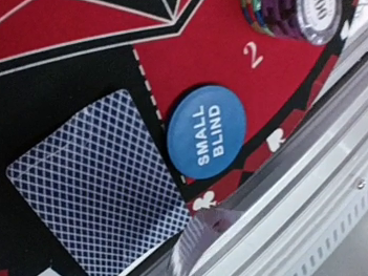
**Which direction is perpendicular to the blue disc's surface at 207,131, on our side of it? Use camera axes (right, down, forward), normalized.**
(0.51, 0.25, -0.82)

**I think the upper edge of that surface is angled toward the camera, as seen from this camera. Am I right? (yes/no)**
Yes

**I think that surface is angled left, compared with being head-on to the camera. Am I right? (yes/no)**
No

